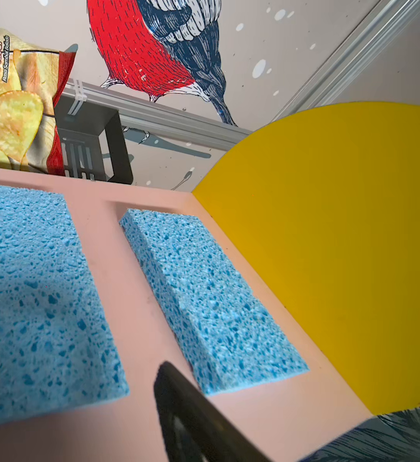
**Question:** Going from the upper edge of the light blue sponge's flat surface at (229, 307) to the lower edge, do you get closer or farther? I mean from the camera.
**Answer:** closer

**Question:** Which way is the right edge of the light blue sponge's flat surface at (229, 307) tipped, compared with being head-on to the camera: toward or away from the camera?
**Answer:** away from the camera

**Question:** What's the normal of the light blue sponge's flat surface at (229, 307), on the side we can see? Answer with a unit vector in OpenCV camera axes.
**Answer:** [0.62, -0.66, -0.42]

